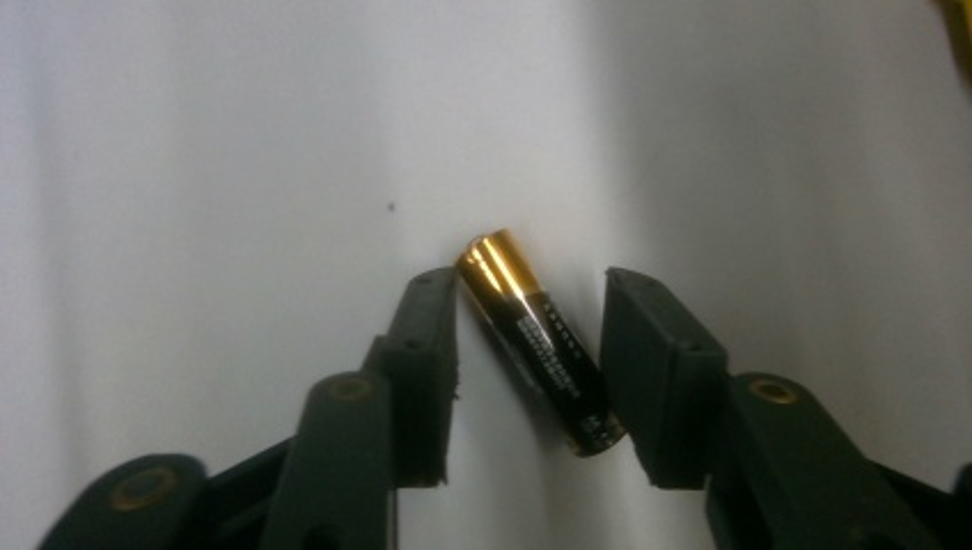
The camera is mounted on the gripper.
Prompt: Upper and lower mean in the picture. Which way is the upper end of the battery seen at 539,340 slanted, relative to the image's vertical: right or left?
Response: Left

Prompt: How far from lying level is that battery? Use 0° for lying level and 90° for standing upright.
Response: 3 deg

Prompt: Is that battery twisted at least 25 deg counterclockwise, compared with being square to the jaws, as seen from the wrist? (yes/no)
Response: Yes

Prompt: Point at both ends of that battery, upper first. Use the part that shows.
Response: 473,241 and 610,447

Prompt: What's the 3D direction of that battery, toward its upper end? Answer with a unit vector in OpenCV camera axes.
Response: [-0.55, -0.83, -0.04]

